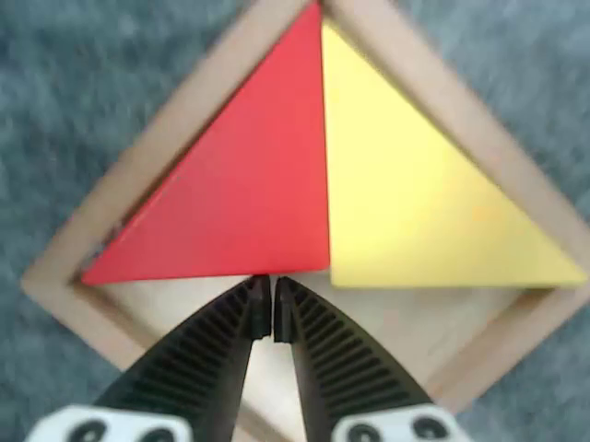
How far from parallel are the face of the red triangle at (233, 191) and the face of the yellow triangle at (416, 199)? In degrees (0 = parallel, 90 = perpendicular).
2 deg
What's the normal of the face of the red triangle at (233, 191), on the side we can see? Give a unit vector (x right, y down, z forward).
x=0.00, y=0.19, z=-0.98
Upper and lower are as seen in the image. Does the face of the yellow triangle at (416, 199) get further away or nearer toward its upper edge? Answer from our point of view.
nearer
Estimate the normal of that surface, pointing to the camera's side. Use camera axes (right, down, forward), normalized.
x=-0.04, y=0.19, z=-0.98
